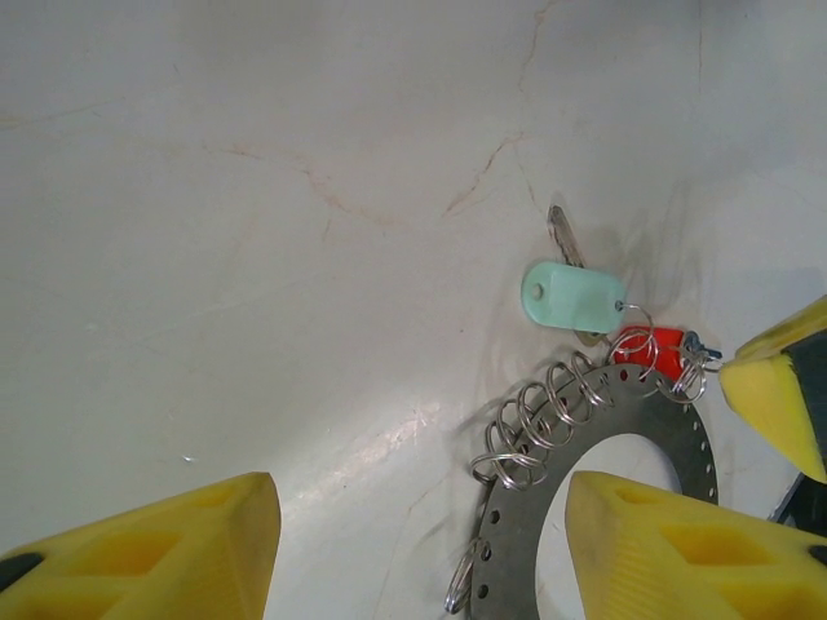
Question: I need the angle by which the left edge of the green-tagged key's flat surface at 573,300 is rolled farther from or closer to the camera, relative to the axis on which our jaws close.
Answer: 29° closer.

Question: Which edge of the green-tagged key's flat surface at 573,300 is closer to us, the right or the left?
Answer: Left.

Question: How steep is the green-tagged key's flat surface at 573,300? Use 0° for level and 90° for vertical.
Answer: 4°.

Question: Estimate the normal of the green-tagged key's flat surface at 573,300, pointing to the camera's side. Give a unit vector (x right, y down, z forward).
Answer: (0.47, 0.01, -0.88)

